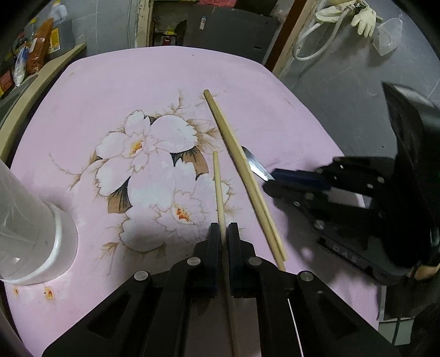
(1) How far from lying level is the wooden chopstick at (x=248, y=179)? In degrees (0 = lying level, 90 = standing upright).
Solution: 1 degree
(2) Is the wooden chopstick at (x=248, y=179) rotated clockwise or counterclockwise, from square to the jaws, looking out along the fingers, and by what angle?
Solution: Counterclockwise by 23 degrees
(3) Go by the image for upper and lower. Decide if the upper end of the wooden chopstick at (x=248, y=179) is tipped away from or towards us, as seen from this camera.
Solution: Away from us
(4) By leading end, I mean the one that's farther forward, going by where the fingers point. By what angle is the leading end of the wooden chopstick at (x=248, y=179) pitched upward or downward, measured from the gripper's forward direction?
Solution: Upward by 52 degrees
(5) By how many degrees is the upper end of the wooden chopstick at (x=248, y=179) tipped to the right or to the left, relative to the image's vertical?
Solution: To the left by 24 degrees
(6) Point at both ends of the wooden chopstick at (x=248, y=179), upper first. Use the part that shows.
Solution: (x=205, y=89) and (x=284, y=270)
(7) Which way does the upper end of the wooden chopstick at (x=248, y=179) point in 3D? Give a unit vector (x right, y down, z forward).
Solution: x=-0.32, y=-0.86, z=0.40
